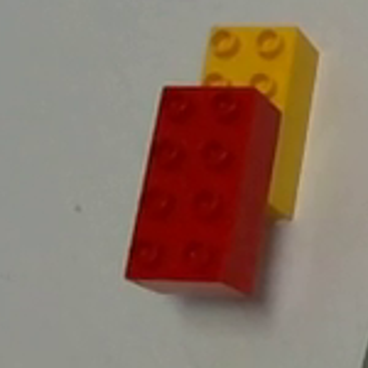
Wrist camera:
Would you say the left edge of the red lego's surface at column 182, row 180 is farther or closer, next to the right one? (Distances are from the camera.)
Farther.
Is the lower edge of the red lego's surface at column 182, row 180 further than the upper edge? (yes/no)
No.
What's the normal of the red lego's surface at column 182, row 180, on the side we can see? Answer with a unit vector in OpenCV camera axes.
x=-0.46, y=-0.33, z=-0.82
